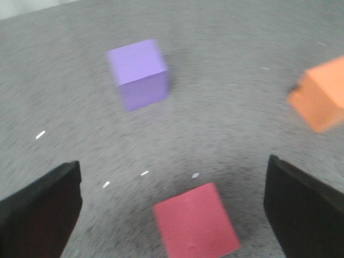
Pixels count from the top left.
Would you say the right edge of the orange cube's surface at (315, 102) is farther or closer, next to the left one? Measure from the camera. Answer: closer
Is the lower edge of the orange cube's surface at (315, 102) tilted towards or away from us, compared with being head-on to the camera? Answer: away
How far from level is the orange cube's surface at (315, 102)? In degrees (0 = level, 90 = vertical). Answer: 89 deg
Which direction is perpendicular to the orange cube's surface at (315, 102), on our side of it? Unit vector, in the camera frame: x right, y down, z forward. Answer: [-0.90, 0.40, -0.15]
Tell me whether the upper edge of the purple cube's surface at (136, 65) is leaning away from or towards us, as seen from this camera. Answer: away
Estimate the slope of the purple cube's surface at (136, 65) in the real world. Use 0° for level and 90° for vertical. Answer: 0 deg
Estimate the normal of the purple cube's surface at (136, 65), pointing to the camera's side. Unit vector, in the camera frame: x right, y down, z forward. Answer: [-0.04, -0.47, -0.88]
